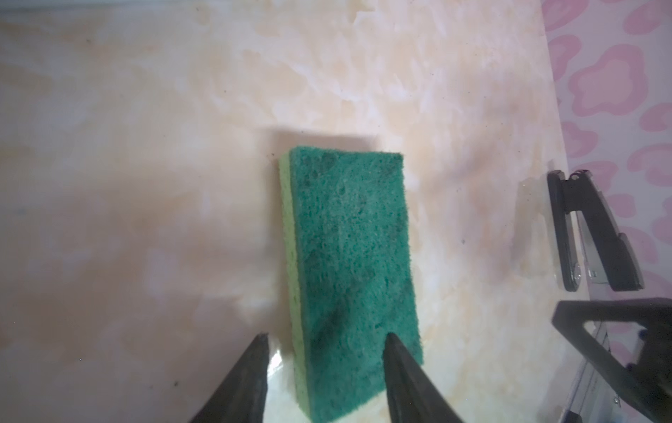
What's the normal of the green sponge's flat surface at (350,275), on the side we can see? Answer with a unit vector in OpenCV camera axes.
[0.55, -0.08, -0.83]
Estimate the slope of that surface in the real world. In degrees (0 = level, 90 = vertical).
1°.
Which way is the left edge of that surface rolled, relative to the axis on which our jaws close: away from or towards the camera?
Towards.
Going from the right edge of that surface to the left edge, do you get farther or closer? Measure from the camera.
Closer.
